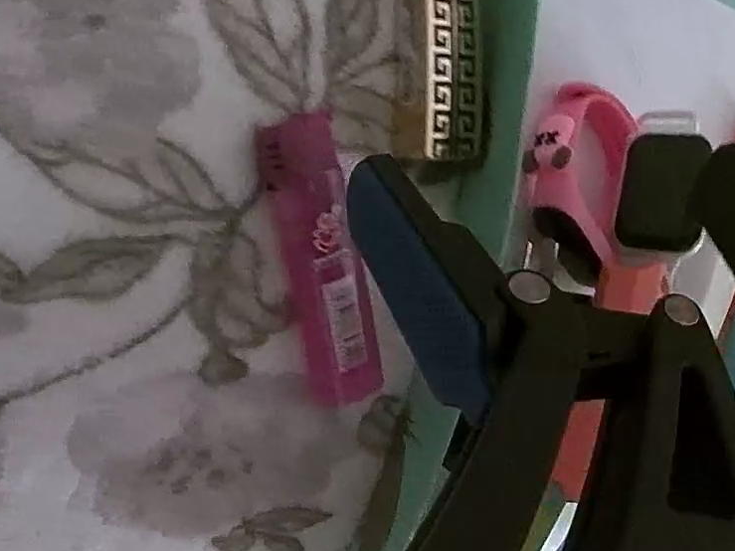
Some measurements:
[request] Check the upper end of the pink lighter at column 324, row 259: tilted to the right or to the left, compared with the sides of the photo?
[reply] left
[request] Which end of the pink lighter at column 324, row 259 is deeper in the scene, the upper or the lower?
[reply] lower
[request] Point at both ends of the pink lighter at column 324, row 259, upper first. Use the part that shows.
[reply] column 290, row 115 and column 351, row 402
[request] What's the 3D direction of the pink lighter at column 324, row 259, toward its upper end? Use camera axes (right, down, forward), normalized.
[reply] (-0.20, -0.91, -0.37)
